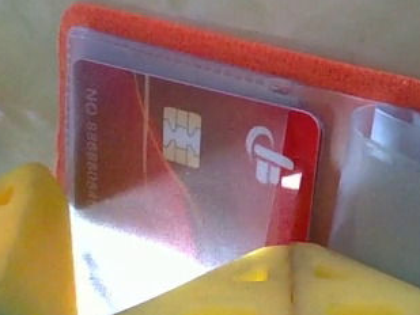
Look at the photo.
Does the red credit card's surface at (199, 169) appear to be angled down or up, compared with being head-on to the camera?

down

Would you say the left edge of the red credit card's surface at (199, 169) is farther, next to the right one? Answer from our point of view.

yes

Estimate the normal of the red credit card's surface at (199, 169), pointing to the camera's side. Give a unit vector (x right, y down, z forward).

(-0.54, 0.35, -0.76)

